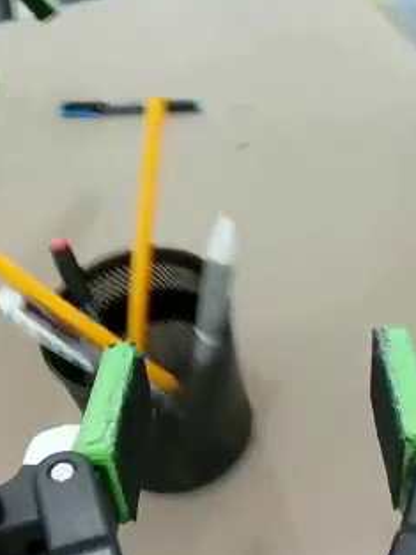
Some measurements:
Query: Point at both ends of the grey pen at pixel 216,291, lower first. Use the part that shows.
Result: 206,366 and 226,215
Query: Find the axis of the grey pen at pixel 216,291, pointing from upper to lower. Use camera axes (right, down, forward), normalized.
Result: x=-0.12, y=0.92, z=0.37
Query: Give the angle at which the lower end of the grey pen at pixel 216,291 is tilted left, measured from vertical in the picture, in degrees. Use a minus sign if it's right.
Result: 8
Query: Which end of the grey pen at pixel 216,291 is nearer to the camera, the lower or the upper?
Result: the upper end
